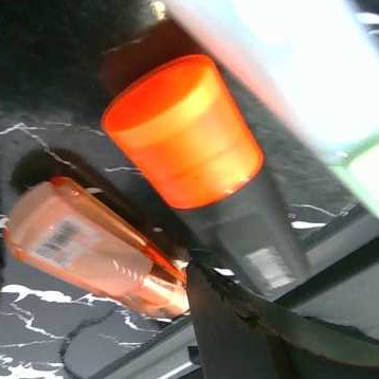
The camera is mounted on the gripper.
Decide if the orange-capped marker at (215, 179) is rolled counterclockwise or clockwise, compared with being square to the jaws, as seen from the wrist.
counterclockwise
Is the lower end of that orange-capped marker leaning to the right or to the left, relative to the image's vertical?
to the right
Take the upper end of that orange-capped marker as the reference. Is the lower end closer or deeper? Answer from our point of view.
deeper
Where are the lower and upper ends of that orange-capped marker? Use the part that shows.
(287, 290) and (146, 73)
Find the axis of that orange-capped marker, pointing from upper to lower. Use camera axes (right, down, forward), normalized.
[0.40, 0.54, 0.74]
